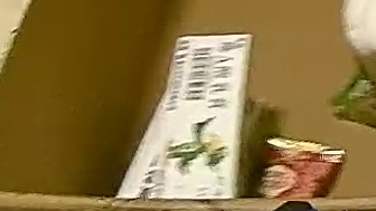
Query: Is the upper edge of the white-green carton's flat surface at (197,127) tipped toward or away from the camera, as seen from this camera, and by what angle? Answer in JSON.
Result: {"direction": "away", "degrees": 44}
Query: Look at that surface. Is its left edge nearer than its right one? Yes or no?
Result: no
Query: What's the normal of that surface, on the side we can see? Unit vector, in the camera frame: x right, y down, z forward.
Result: (-0.22, -0.70, -0.68)
